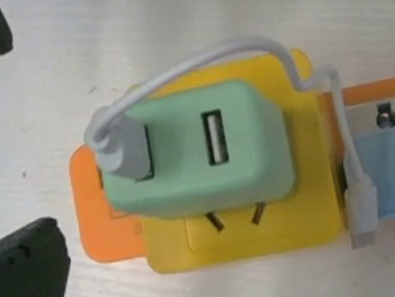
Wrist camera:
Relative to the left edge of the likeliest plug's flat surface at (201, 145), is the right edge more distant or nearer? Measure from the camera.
Nearer
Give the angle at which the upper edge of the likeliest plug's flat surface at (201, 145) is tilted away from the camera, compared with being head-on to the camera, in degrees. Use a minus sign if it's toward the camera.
10
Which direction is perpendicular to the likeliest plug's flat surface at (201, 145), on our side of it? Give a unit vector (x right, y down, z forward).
[-0.18, -0.16, -0.97]
